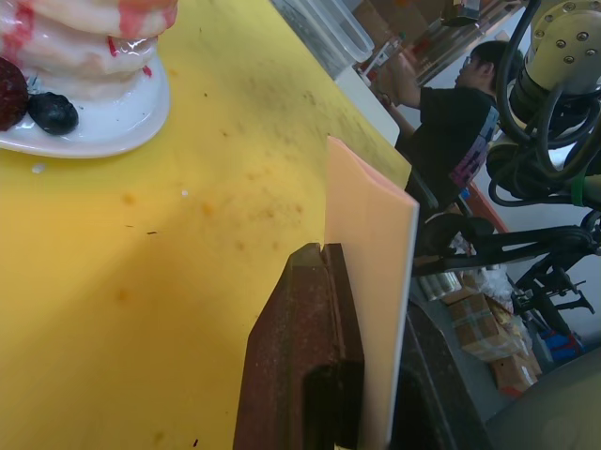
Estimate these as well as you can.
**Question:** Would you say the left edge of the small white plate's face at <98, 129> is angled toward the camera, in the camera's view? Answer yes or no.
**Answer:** yes

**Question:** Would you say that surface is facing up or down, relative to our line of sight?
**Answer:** up

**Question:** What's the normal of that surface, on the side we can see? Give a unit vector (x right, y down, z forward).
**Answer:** [0.82, -0.32, -0.47]

